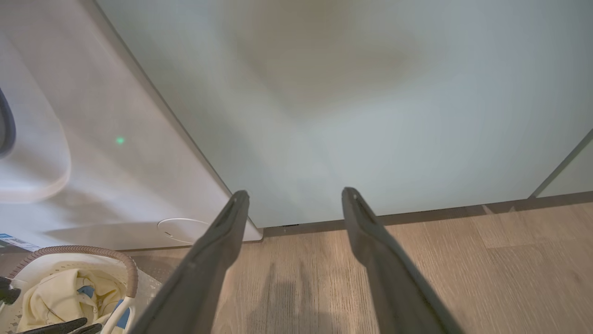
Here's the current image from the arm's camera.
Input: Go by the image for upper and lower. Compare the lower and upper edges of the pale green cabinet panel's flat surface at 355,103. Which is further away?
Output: The lower edge.
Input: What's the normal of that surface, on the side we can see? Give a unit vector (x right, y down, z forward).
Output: (0.03, 0.76, -0.65)
